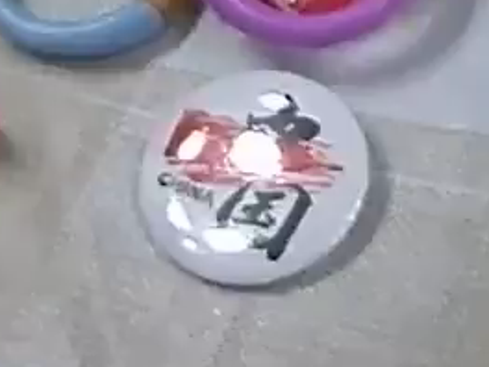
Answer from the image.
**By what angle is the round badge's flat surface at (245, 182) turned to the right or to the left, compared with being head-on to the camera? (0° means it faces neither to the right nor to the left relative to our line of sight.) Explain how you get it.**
Normal (right, down, forward): x=-0.29, y=-0.35, z=-0.89
Result: left by 18°

